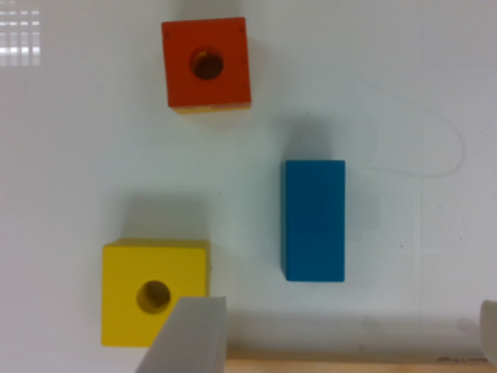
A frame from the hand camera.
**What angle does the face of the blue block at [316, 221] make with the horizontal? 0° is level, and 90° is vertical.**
1 deg

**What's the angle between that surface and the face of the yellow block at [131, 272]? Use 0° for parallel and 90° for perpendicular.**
1 deg

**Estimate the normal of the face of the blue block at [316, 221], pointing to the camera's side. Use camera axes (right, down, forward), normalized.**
x=-0.02, y=0.05, z=-1.00

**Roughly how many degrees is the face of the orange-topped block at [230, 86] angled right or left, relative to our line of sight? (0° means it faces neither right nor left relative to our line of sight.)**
Left by 2 deg

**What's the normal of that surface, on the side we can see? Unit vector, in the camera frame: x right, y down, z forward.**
x=-0.01, y=0.05, z=-1.00

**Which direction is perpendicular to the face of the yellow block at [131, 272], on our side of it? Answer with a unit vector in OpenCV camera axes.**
x=-0.02, y=0.03, z=-1.00

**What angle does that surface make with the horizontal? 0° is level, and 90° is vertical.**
1 deg

